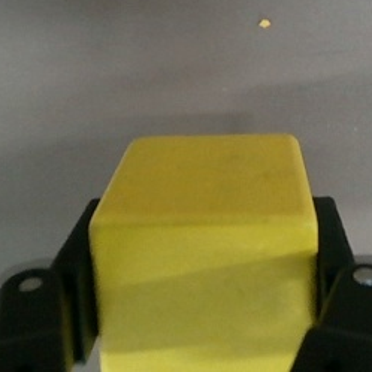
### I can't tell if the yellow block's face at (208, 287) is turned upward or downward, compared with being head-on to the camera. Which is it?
down

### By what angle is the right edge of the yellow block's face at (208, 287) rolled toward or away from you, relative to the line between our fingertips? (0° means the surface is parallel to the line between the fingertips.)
0 deg

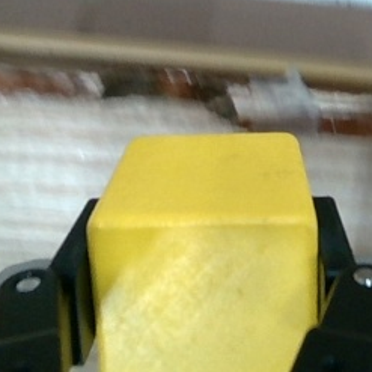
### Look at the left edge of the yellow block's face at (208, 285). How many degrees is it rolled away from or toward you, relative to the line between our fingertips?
1 deg toward

